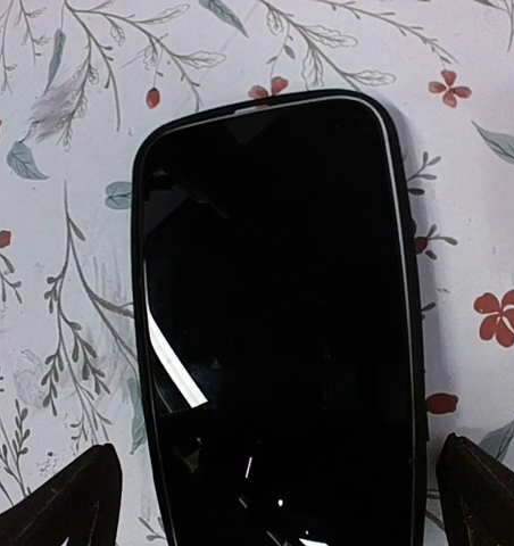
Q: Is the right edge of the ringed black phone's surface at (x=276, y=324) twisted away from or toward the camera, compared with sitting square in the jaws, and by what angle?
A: 13 degrees toward.
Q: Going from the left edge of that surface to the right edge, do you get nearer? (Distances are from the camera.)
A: Yes.
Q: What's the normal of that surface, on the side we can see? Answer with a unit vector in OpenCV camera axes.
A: [-0.27, -0.04, -0.96]
